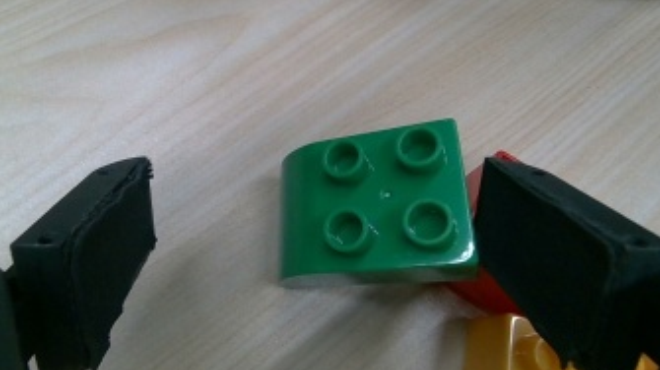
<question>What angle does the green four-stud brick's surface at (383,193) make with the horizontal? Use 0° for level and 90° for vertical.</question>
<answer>20 degrees.</answer>
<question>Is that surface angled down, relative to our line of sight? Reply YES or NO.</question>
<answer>NO</answer>
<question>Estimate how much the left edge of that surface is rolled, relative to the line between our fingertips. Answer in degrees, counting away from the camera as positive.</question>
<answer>14</answer>
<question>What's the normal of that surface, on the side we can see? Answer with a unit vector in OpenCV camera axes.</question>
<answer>[-0.13, -0.30, -0.94]</answer>
